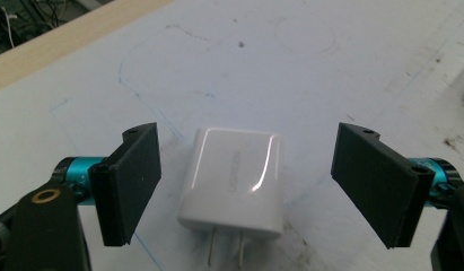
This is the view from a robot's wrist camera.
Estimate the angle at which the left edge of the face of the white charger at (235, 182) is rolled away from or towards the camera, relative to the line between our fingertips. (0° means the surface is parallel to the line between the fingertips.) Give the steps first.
Normal (right, down, forward): [0.00, -0.54, -0.84]
Line between the fingertips: [1.00, 0.01, 0.03]
Result: away by 2 degrees
